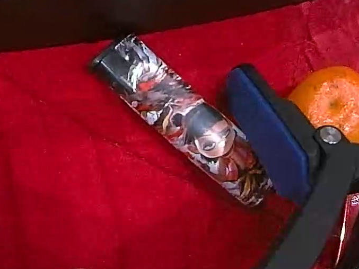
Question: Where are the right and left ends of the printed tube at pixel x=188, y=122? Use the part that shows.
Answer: x=266, y=196 and x=110, y=43

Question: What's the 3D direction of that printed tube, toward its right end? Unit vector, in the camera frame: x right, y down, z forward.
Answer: (0.69, 0.71, 0.11)

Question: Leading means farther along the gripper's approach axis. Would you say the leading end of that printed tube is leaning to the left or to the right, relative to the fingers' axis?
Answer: Left

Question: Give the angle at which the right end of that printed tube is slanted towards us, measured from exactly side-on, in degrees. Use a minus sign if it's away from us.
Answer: -6

